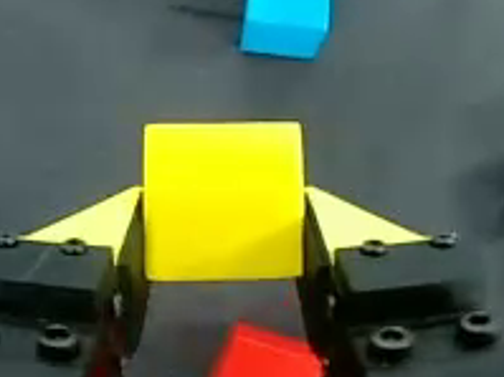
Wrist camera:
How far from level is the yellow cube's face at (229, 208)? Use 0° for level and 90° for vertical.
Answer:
2 deg
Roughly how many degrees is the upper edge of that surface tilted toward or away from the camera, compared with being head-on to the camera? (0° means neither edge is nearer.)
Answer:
2 deg away
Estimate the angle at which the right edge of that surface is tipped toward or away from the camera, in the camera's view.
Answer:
1 deg away
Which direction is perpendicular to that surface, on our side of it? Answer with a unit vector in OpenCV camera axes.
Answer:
(0.07, -0.08, -0.99)
